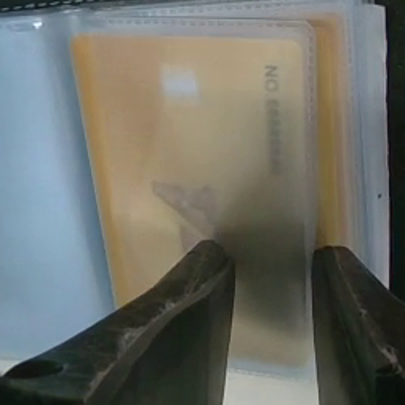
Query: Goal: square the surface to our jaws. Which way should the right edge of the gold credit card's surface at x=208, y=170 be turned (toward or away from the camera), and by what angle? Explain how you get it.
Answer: Normal (right, down, forward): (-0.21, 0.43, -0.88)
Line between the fingertips: (0.99, 0.01, -0.12)
Result: turn it 5 degrees away from the camera
